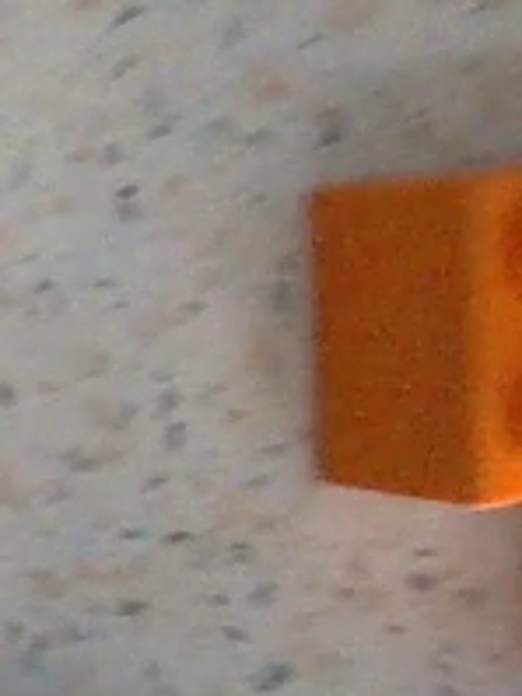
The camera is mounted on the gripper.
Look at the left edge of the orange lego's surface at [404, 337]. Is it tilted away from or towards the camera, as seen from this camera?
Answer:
Away from the camera.
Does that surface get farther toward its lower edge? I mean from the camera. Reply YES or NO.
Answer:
YES
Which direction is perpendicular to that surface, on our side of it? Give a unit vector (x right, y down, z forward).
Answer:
x=-0.72, y=0.13, z=-0.69
